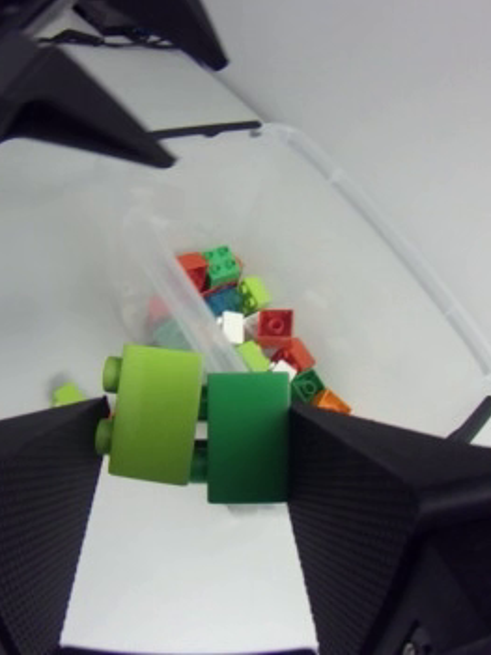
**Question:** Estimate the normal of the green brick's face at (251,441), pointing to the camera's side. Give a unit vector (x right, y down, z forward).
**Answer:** [0.06, -0.16, -0.99]

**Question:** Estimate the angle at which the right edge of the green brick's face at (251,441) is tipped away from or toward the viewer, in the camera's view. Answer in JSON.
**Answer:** {"direction": "away", "degrees": 5}

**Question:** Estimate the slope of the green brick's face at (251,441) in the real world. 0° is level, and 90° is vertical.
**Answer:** 28°

